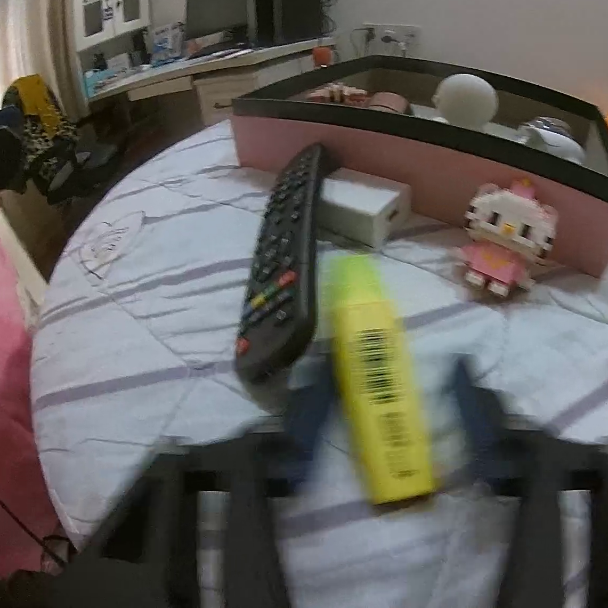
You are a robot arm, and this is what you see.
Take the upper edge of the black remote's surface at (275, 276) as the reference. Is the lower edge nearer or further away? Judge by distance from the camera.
nearer
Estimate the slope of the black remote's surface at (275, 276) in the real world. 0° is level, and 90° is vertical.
35°
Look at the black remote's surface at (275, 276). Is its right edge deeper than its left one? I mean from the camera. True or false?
false
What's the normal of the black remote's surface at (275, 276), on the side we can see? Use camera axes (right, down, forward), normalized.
[-0.69, -0.46, -0.56]
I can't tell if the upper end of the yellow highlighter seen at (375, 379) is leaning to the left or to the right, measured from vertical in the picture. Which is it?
left
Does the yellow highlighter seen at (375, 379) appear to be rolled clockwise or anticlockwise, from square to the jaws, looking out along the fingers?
anticlockwise
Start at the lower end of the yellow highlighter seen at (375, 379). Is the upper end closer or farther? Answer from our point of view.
farther
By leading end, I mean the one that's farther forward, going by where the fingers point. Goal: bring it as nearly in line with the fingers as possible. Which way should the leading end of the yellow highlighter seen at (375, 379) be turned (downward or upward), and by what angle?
turn it 45° down
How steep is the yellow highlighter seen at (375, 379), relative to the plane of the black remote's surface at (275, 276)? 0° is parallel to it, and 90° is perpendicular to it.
12°
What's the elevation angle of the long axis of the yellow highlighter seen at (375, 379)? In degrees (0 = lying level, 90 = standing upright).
14°
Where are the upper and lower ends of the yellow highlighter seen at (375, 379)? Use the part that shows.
(352, 255) and (401, 501)
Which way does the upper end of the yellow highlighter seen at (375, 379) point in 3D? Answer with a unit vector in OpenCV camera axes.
[-0.07, -0.88, 0.46]
